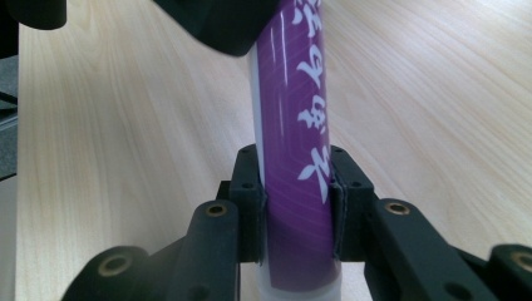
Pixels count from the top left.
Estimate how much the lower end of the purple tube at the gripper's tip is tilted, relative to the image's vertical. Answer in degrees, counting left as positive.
-4
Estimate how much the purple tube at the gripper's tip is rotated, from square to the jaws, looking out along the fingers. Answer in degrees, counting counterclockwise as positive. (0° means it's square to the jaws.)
5
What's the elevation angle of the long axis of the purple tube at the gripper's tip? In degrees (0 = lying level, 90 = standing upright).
38°.
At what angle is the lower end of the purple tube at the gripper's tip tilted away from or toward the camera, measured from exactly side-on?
8° away.
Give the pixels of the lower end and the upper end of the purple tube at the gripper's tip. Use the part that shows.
(303, 291) and (284, 0)
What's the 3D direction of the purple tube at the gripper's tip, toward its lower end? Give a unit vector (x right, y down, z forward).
(0.08, 0.99, 0.11)
